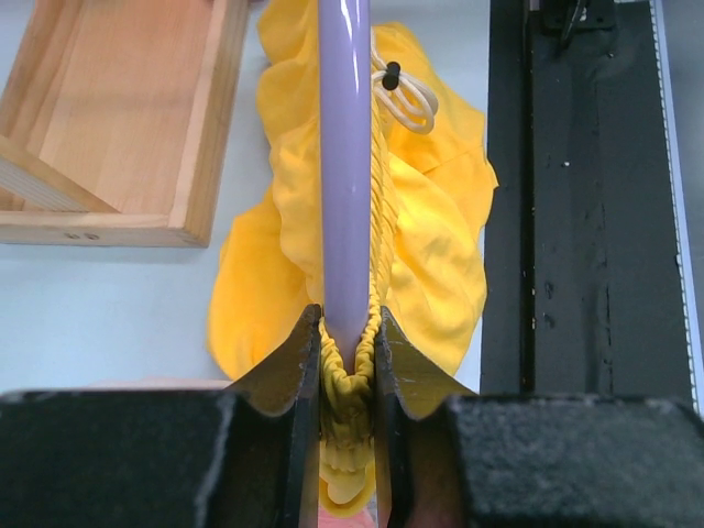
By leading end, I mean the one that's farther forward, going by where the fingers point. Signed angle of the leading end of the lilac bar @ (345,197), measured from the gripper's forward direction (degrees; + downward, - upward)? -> -51
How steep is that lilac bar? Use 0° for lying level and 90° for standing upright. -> 28 degrees
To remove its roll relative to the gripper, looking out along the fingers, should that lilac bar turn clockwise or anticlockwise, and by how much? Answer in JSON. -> {"turn": "anticlockwise", "degrees": 2}
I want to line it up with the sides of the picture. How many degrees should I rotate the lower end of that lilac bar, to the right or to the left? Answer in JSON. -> {"turn": "right", "degrees": 1}
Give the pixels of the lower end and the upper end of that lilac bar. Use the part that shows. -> (343,372) and (348,0)
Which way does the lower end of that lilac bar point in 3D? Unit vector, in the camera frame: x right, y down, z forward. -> [-0.02, 0.98, 0.19]
